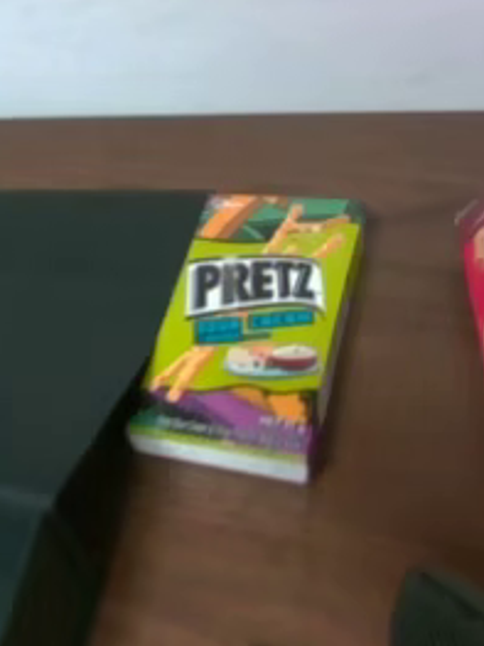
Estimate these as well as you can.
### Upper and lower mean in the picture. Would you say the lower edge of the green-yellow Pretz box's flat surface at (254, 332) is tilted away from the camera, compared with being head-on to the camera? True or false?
False

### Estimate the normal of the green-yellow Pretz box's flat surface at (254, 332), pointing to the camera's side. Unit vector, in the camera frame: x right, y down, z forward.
[-0.12, -0.62, -0.78]

